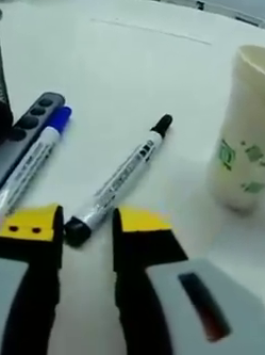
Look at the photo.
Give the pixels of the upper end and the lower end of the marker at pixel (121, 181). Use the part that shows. (171, 117) and (66, 241)
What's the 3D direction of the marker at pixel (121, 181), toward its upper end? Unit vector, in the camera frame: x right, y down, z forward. x=0.50, y=-0.64, z=0.58
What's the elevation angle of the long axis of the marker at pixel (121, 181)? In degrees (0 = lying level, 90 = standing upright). 1 degree
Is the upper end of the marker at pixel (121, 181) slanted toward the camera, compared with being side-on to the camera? no
